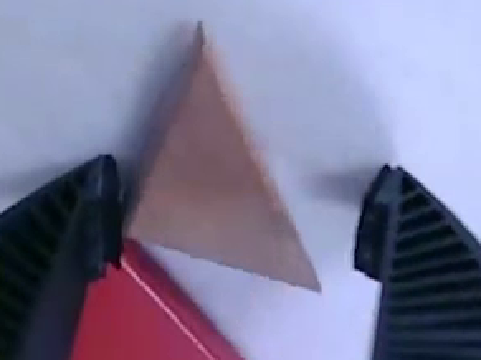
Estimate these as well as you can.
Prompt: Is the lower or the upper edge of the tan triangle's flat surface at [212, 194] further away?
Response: the lower edge

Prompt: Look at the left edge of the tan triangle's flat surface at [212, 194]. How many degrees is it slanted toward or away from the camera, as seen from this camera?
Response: 8° toward the camera

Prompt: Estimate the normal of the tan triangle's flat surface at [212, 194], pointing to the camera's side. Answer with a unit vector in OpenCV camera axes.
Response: x=0.16, y=0.46, z=-0.88

